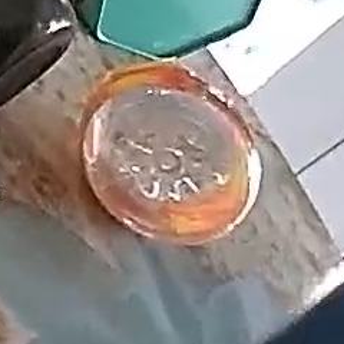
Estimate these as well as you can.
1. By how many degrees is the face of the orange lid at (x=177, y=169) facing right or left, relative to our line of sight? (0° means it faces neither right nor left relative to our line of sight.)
right by 2°
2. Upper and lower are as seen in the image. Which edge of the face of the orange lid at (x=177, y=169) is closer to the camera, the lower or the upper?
upper
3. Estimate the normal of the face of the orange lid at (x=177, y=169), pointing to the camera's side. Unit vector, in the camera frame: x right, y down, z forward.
(0.03, 0.33, -0.94)
